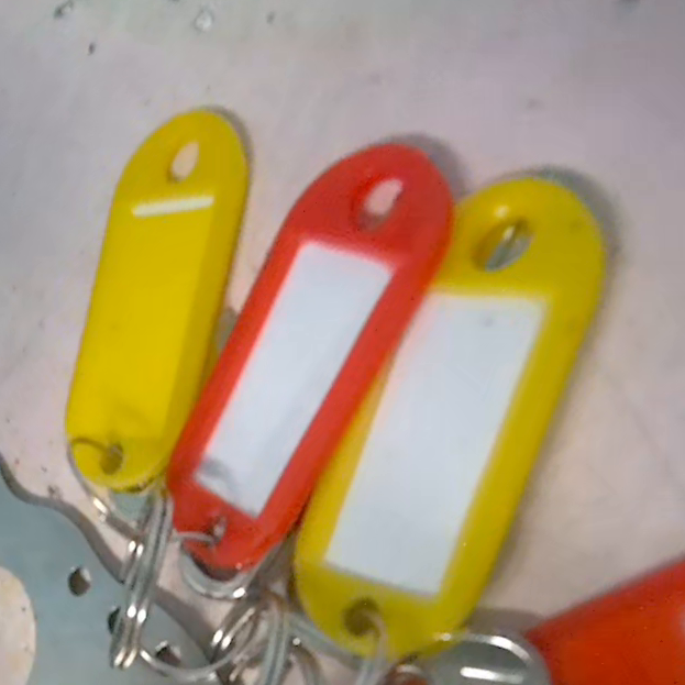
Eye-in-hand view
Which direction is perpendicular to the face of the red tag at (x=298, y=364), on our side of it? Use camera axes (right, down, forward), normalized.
(-0.42, -0.40, -0.81)
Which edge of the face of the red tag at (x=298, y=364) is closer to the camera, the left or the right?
Right
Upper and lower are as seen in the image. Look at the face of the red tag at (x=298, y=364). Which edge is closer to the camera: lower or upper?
Lower
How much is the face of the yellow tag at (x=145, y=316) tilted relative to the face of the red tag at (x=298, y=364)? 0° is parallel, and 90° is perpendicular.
5°
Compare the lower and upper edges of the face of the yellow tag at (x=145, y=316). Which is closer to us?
Lower
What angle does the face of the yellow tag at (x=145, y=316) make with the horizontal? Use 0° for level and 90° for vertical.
4°
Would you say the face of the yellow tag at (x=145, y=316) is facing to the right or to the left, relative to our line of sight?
Left
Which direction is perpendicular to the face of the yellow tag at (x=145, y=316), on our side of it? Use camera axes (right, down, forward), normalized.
(-0.34, -0.41, -0.84)
